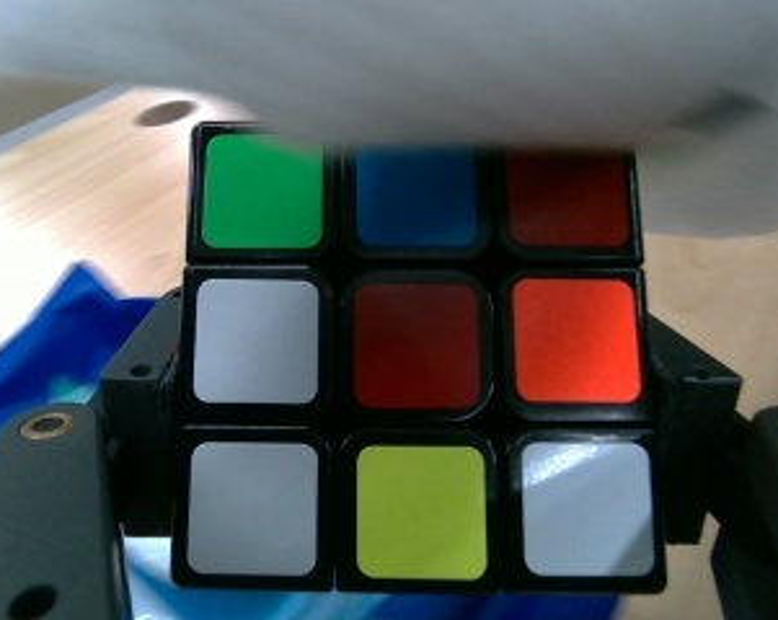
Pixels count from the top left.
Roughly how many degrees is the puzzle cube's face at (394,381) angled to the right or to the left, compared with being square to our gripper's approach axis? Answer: 4° to the left
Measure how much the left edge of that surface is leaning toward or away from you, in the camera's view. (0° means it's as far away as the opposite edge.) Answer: 3° toward me
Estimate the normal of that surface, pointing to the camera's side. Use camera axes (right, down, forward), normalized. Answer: [0.04, -0.08, -1.00]
